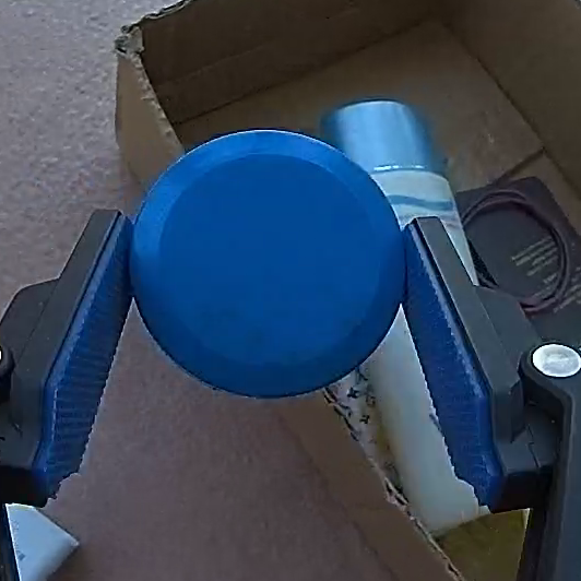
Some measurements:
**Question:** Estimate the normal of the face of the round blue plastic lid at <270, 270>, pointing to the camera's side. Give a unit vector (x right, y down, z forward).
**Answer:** (0.11, -0.04, -0.99)

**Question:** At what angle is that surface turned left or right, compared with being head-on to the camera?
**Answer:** right by 4°

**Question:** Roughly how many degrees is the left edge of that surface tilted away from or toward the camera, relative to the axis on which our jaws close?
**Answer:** toward the camera by 3°

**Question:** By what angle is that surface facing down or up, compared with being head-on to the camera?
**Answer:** up by 4°

